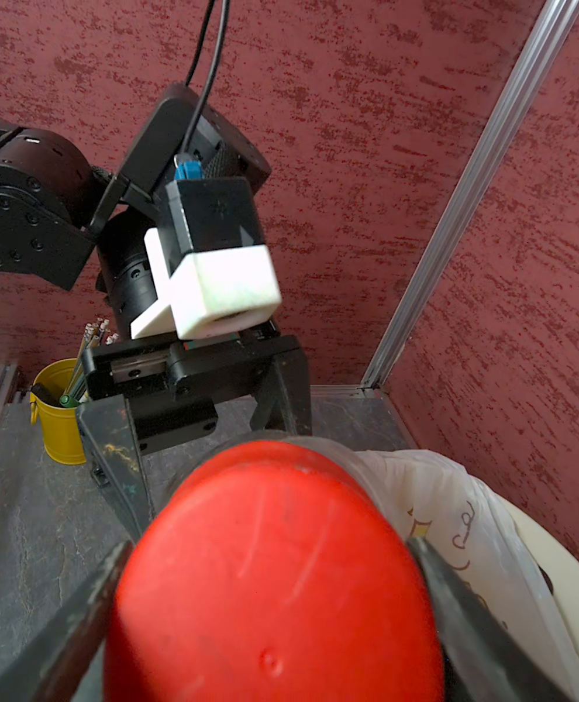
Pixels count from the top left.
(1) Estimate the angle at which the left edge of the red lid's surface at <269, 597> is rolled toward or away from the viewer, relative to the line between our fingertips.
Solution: Away by 3°
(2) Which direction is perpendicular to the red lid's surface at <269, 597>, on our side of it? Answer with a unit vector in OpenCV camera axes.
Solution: [0.01, -0.40, -0.92]
